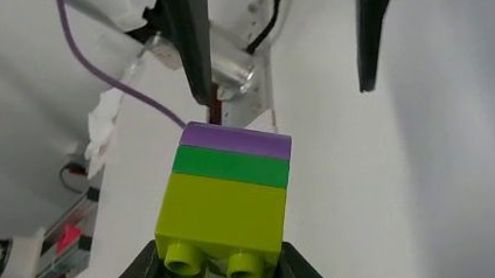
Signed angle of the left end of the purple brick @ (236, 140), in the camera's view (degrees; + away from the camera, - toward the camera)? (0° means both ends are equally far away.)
3

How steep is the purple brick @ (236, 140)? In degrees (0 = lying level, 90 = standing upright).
53 degrees

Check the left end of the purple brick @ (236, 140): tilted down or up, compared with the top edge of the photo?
Up

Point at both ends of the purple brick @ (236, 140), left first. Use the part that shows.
(181, 132) and (291, 148)

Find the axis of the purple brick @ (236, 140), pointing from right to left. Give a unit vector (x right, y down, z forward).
[-0.99, -0.14, 0.03]

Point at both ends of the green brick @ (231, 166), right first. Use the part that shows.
(288, 174) and (174, 158)

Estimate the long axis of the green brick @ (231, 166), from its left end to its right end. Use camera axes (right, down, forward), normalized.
[0.99, 0.13, -0.03]

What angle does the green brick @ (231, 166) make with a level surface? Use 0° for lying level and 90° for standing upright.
52 degrees

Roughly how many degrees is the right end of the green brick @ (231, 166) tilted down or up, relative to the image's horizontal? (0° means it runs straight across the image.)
Down by 8 degrees

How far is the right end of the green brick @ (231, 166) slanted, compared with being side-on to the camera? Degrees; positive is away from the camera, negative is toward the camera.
-3

